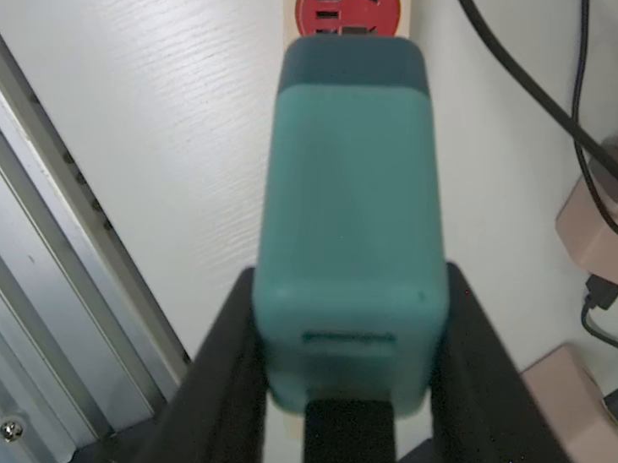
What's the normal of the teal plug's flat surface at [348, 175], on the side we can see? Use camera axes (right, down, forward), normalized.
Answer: (-0.03, -0.43, -0.90)
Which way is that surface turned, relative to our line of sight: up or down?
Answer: up
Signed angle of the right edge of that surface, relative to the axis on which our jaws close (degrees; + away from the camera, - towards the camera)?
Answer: 1
